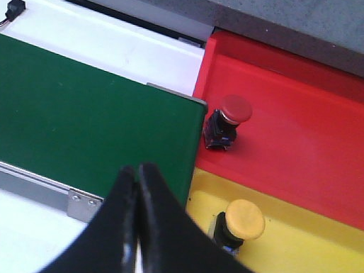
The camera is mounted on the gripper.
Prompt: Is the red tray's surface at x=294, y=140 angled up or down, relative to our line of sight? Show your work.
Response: Normal (right, down, forward): x=0.29, y=-0.52, z=-0.81
Result: Up

